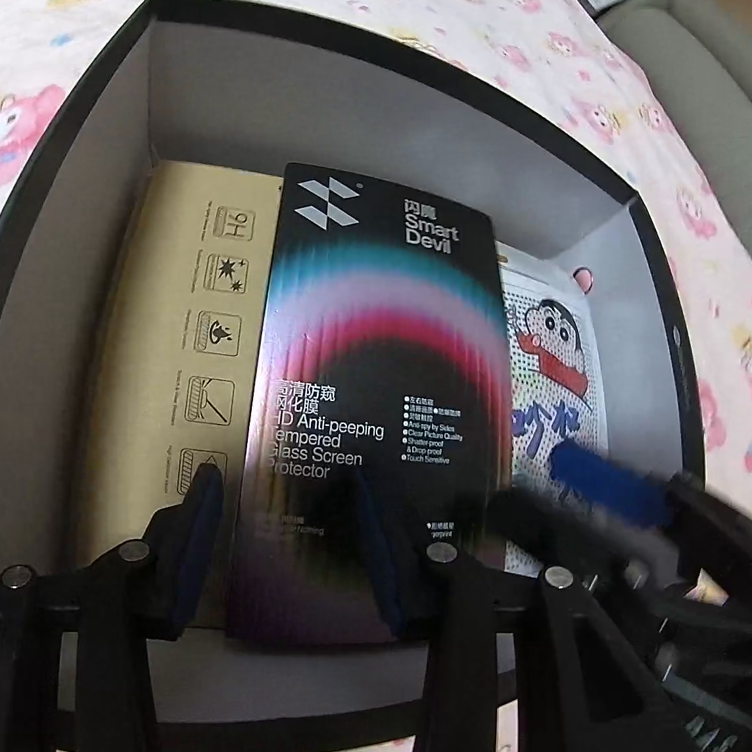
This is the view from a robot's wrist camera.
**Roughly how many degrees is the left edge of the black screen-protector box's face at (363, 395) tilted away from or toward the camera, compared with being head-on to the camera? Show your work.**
Normal (right, down, forward): [0.34, -0.24, -0.91]
Result: Toward the camera by 19 degrees

